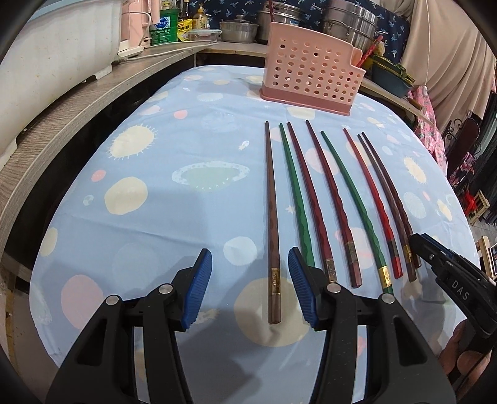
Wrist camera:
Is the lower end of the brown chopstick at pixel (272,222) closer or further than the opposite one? Closer
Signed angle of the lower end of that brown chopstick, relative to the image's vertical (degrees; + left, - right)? -2
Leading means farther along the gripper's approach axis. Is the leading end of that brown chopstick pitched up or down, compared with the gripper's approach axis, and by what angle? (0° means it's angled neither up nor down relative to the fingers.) 38 degrees up
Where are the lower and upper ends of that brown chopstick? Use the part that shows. (273,324) and (266,121)
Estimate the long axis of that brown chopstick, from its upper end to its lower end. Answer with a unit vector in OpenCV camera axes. [-0.04, 0.80, -0.60]
